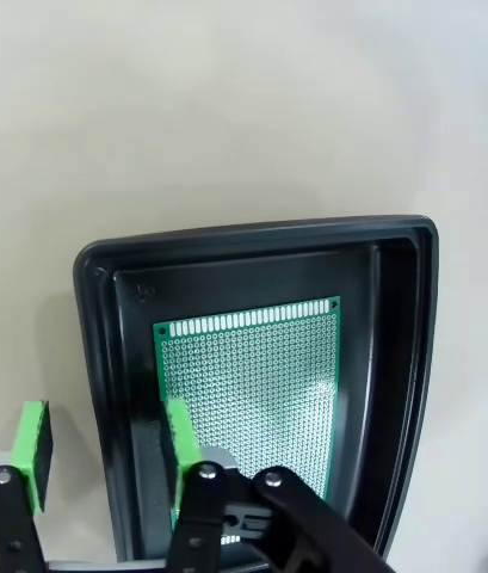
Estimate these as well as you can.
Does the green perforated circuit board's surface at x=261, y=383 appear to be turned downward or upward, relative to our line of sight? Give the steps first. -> Normal (right, down, forward): x=0.33, y=0.18, z=-0.93
Result: down
